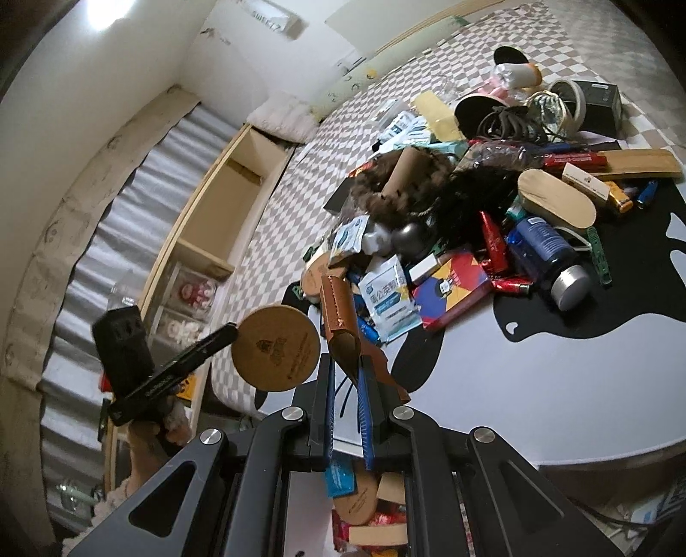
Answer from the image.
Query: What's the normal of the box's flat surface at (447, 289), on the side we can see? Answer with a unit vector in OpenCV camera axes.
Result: x=-0.79, y=-0.43, z=-0.44
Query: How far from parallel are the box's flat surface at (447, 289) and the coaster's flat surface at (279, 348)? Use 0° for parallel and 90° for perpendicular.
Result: 85 deg.
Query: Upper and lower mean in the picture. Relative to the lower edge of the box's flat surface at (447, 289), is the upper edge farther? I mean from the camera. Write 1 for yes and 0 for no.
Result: 1
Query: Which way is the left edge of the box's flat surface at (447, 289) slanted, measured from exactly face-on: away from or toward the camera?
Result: Away.
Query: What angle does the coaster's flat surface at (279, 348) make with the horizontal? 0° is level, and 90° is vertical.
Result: 78 deg.
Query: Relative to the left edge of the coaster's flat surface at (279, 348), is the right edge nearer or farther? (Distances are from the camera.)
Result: Farther.
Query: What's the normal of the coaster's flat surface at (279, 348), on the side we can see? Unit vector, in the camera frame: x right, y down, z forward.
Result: x=0.39, y=0.04, z=-0.92
